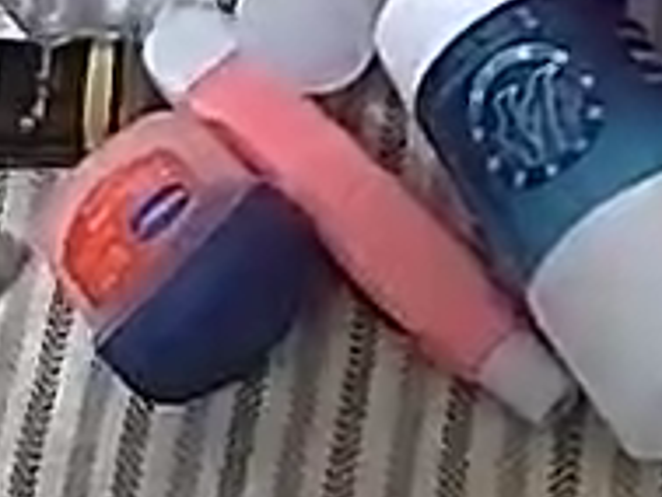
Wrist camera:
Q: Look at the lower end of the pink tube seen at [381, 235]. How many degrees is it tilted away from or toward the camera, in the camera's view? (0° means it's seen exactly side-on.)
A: toward the camera by 22°
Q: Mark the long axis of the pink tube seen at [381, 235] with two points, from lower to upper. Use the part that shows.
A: [560, 412] and [206, 53]
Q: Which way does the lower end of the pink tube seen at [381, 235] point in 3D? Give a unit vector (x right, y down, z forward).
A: x=0.64, y=0.67, z=-0.38
